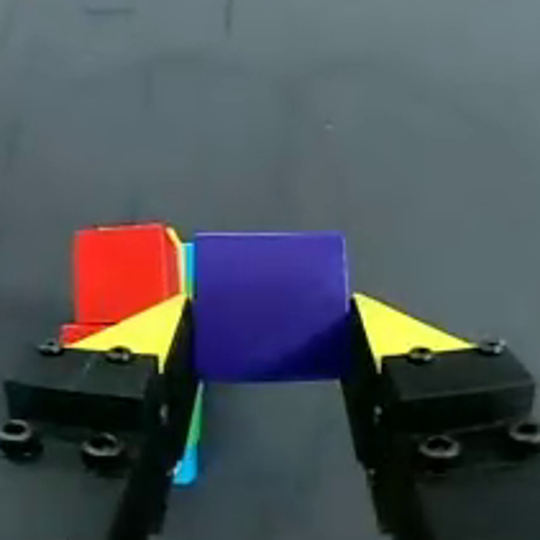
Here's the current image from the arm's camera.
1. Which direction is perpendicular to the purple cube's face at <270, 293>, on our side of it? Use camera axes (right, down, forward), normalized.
[0.03, -0.33, -0.94]
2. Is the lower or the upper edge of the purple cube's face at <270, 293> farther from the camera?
The upper edge.
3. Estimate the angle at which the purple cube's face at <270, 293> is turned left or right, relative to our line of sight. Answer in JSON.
{"direction": "right", "degrees": 2}
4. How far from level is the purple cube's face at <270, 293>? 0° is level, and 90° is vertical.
6 degrees.
